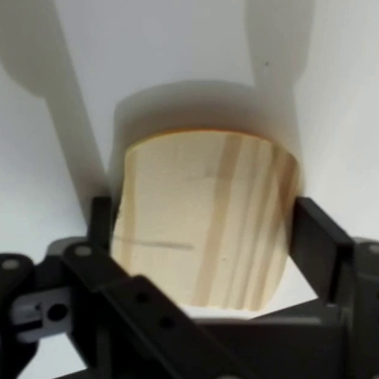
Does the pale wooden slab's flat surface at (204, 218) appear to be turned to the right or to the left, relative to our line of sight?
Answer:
right
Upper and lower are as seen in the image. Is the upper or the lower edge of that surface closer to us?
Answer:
upper
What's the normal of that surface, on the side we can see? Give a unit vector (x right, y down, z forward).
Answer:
x=0.17, y=0.35, z=-0.92
